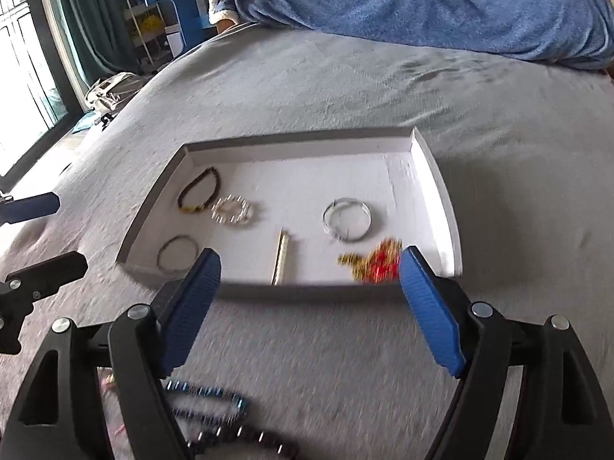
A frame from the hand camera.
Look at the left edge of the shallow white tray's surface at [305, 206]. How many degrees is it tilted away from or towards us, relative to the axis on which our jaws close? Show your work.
Normal (right, down, forward): (-0.13, -0.61, -0.78)
Line between the fingertips: (1.00, 0.00, 0.00)
Result: Away by 8°
